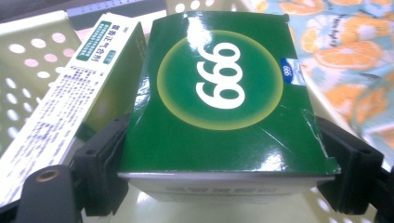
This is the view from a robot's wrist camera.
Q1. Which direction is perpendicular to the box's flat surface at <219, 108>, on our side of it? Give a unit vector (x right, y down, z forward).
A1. [-0.03, -0.45, -0.89]

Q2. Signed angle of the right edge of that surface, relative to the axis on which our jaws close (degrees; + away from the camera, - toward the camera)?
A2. -2

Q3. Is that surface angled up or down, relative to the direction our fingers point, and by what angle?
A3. 44 degrees up.

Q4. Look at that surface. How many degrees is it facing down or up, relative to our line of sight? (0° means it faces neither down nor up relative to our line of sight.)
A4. 28 degrees up.

